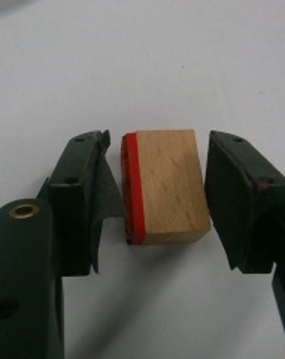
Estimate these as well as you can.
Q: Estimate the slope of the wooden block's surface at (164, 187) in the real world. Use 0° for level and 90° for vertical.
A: 3°
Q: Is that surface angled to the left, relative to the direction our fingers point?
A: Nope
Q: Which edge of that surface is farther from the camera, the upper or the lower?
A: The upper edge
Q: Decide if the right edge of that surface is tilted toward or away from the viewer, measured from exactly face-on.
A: Away from the viewer
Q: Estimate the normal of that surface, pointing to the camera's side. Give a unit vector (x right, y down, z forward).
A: (0.12, -0.36, -0.93)
